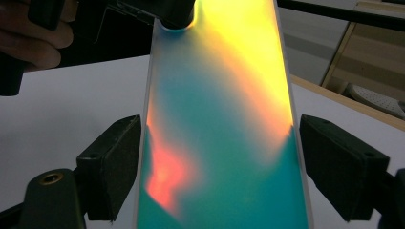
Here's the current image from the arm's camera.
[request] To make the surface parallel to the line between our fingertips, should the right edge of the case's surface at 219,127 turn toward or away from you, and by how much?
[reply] Turn it 2 degrees away from me.
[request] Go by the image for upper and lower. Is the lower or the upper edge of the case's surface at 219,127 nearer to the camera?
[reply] The lower edge.
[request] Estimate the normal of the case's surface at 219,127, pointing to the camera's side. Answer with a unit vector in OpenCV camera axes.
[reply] x=-0.02, y=-0.40, z=-0.92
